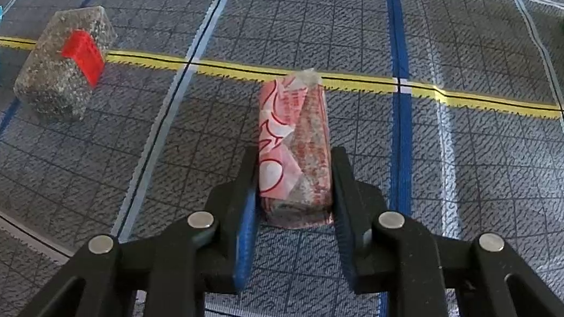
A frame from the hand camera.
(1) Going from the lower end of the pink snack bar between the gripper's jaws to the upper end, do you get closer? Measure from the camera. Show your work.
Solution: Ends: upper <290, 70>; lower <297, 228>
Axis, lower to upper (right, down, forward): (-0.03, -0.93, 0.36)
Result: no
